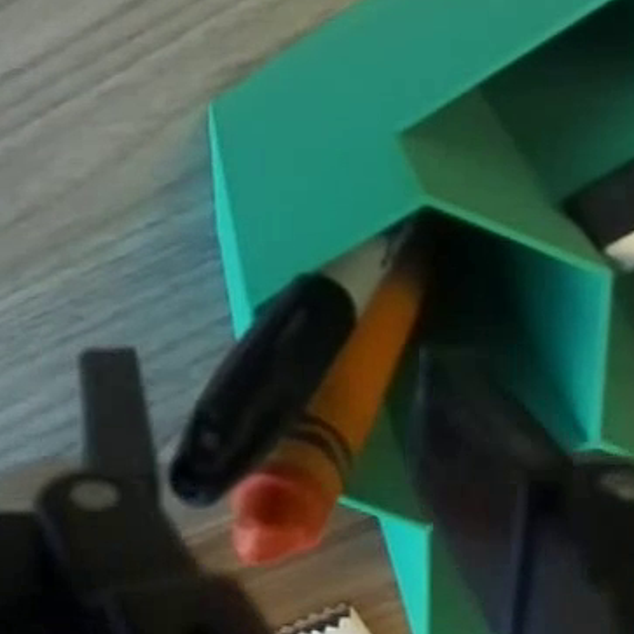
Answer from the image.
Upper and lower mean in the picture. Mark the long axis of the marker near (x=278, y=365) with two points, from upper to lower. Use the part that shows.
(x=381, y=232) and (x=177, y=496)
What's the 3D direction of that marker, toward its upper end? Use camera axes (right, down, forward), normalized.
x=0.42, y=-0.56, z=0.71
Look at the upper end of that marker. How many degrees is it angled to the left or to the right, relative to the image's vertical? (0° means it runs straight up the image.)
right by 38 degrees
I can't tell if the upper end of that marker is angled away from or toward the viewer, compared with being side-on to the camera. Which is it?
away
